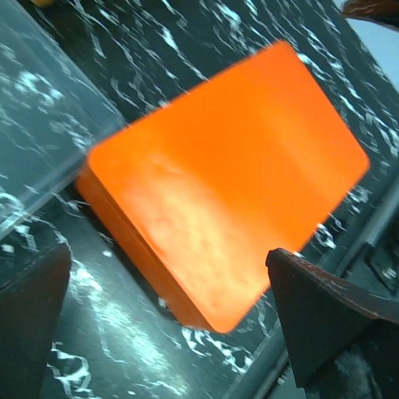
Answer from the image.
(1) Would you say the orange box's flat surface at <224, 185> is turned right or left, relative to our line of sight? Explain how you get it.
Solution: Normal (right, down, forward): (0.47, -0.28, -0.84)
Result: right
